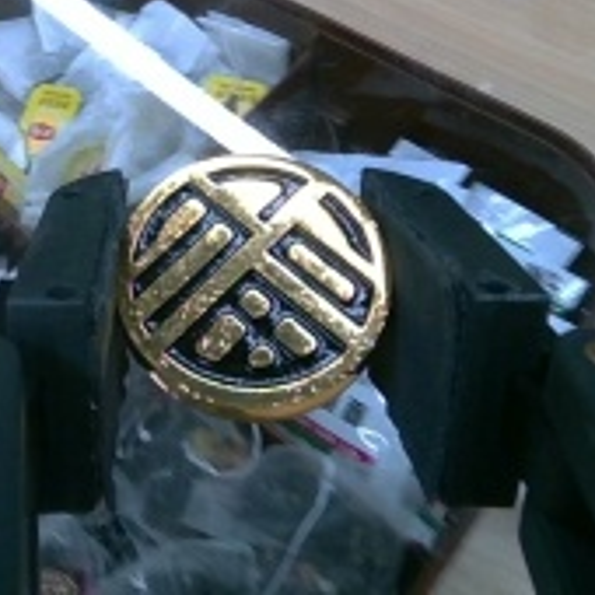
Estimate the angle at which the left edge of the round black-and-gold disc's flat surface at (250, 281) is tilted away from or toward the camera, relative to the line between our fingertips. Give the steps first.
Normal (right, down, forward): x=0.04, y=-0.25, z=-0.97
Line between the fingertips: x=0.99, y=-0.01, z=0.16
Result: 6 deg away from the camera
